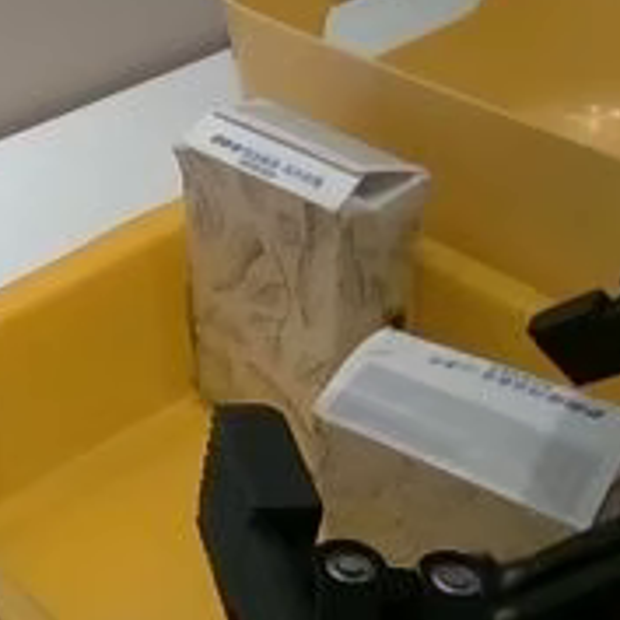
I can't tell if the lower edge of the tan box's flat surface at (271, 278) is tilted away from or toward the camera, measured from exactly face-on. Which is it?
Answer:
Away
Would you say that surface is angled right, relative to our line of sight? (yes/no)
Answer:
No
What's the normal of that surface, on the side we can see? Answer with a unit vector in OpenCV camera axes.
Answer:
(-0.68, 0.44, -0.58)
